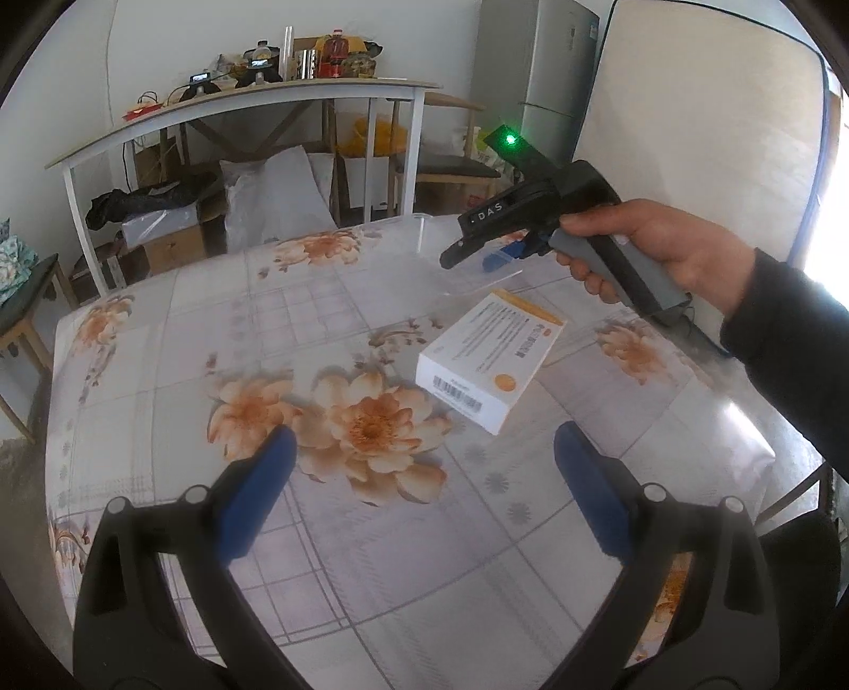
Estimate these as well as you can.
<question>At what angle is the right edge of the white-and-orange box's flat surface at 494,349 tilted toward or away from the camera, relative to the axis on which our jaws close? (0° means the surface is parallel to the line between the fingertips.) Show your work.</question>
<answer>Normal (right, down, forward): [0.11, -0.72, -0.69]
Line between the fingertips: [1.00, 0.01, 0.00]
Result: away from the camera by 6°</answer>
